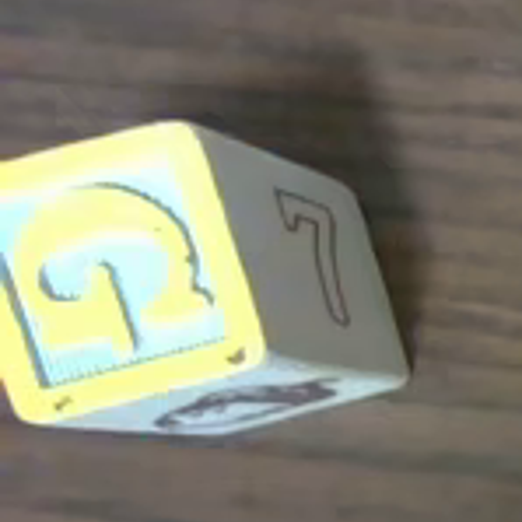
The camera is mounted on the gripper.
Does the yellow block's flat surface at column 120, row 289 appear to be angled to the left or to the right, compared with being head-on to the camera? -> left
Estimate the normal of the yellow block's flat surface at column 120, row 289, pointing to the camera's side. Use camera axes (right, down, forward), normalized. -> [-0.57, -0.11, -0.81]
